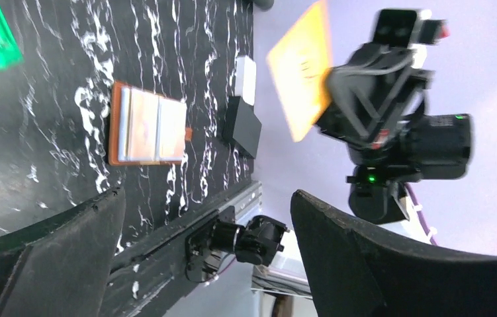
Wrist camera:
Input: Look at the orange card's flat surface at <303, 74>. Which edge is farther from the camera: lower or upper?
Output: lower
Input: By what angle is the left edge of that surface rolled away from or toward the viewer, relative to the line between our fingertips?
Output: 41° toward
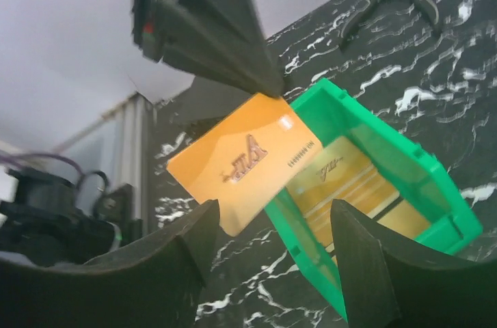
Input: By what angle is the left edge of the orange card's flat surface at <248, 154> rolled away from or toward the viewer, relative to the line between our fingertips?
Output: 19° toward
